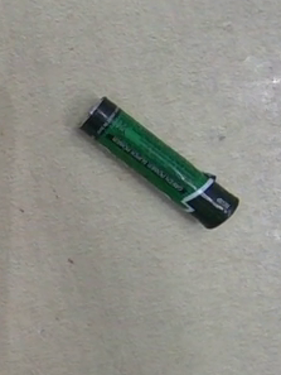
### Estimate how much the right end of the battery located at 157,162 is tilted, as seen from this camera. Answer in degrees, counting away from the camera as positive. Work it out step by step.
Ends: right 228,217; left 90,111
Axis, left to right (right, down, forward): x=0.75, y=0.63, z=0.20
Result: 11

